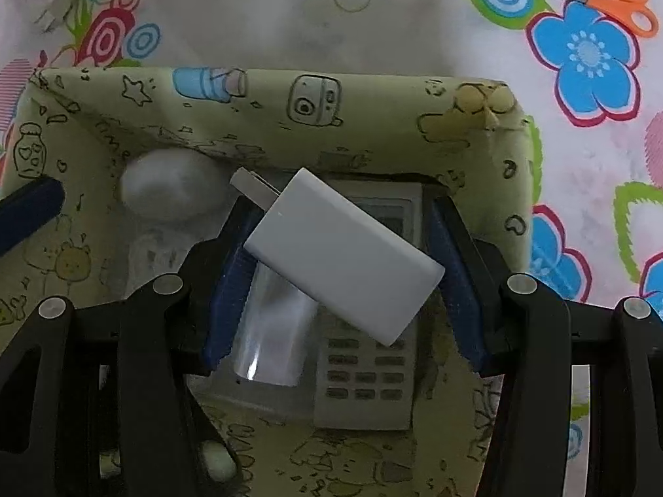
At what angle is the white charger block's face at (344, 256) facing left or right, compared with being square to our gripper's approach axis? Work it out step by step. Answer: Normal (right, down, forward): x=-0.08, y=0.09, z=-0.99
Fingers: x=0.03, y=-0.58, z=0.82
Result: Left by 3 degrees.
